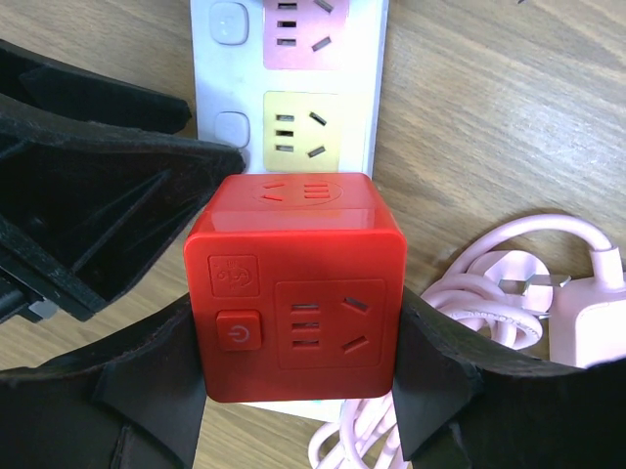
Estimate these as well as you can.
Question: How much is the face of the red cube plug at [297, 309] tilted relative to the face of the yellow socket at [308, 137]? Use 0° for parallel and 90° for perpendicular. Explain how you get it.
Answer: Normal (right, down, forward): [0.04, 0.34, -0.94]
Other normal: [-0.16, 0.31, -0.94]
Result: 12 degrees

